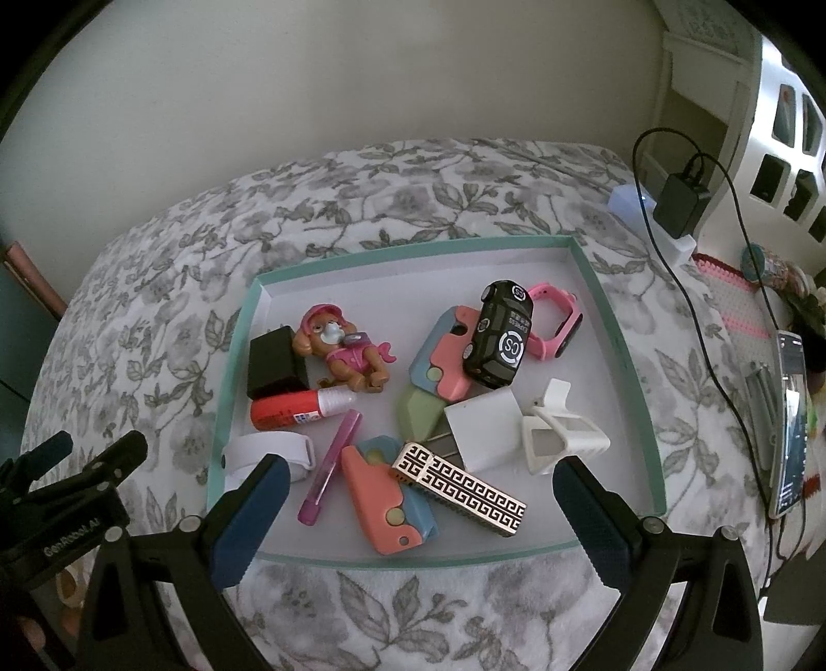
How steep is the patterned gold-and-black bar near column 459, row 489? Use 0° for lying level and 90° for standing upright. 14°
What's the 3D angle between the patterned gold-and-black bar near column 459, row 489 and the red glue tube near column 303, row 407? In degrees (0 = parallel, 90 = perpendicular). 45°
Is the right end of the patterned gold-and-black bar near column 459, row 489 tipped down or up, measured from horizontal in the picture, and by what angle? 29° down
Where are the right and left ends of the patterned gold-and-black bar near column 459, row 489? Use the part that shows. column 522, row 522 and column 398, row 453
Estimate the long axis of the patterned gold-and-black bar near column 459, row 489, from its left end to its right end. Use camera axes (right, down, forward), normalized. [0.85, 0.50, -0.17]
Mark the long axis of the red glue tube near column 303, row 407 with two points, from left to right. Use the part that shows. column 250, row 418 and column 357, row 397
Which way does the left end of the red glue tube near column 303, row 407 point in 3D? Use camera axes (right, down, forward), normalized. [-0.97, 0.18, -0.17]
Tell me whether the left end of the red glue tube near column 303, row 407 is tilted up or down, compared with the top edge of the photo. Down
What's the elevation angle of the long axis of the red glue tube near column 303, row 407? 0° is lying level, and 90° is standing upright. 10°
